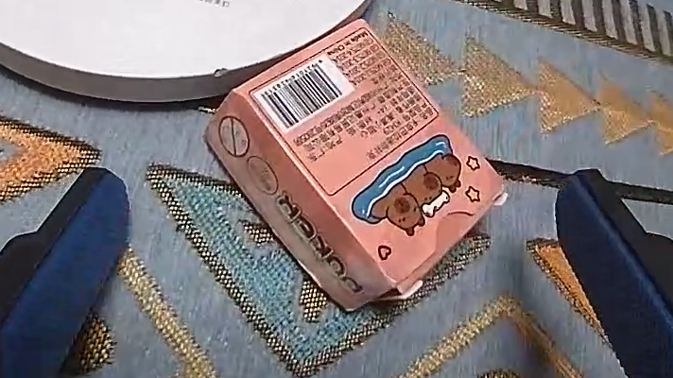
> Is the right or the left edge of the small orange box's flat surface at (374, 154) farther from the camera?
The right edge
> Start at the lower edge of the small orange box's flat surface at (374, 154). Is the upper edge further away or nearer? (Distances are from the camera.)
Further away
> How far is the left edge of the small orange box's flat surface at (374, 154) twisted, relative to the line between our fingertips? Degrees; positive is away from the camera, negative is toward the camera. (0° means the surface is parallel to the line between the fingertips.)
-17
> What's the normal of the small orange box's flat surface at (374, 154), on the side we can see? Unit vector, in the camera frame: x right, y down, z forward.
[0.31, -0.33, -0.89]
